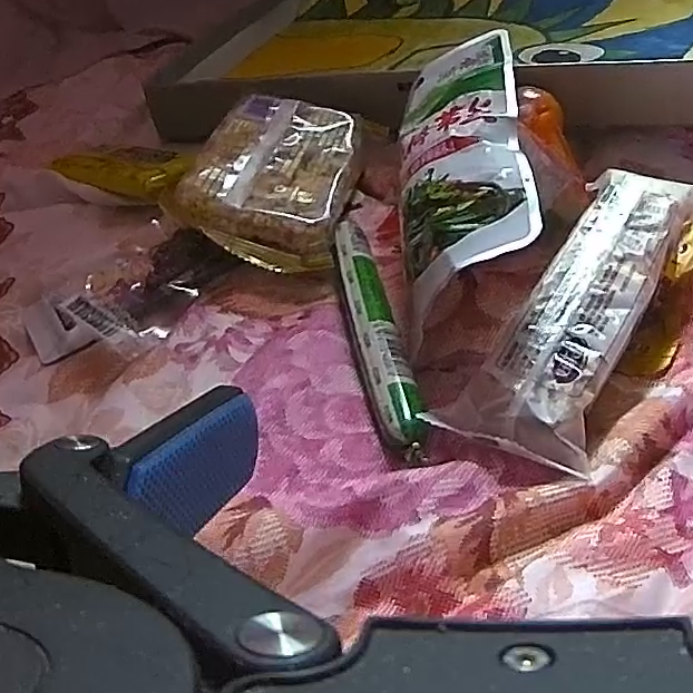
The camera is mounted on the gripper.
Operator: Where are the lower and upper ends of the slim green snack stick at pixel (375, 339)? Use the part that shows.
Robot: (409, 460) and (345, 217)
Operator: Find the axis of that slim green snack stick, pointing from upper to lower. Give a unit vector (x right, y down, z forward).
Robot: [0.14, 0.66, -0.74]
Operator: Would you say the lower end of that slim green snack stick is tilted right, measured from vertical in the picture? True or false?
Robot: True.
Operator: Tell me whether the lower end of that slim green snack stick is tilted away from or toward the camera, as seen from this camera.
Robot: Toward.
